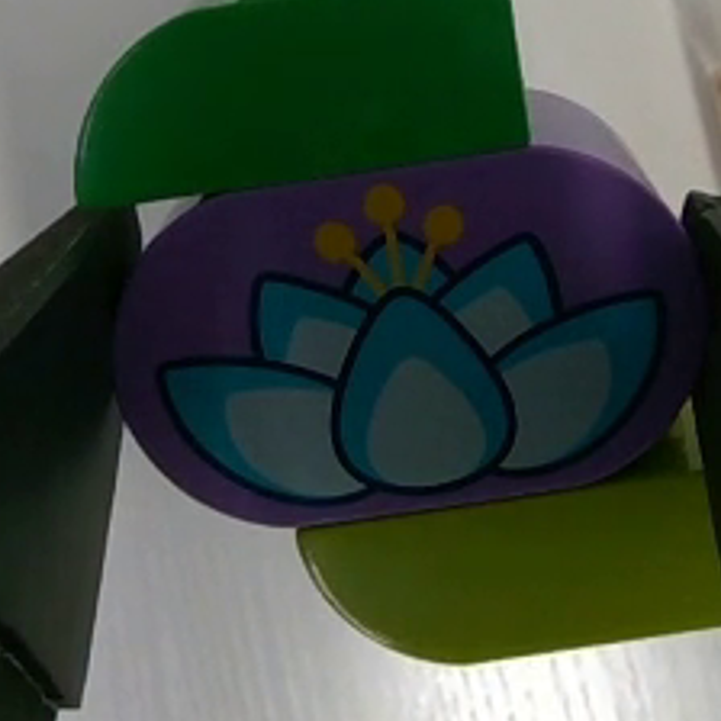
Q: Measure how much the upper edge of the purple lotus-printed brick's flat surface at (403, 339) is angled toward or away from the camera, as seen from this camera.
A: toward by 23 degrees
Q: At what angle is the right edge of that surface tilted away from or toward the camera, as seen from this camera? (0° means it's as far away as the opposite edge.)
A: toward by 1 degree
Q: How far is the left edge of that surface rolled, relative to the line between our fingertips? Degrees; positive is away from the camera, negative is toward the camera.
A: 0
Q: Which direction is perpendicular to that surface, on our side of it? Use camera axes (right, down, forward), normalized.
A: x=-0.04, y=0.40, z=-0.92
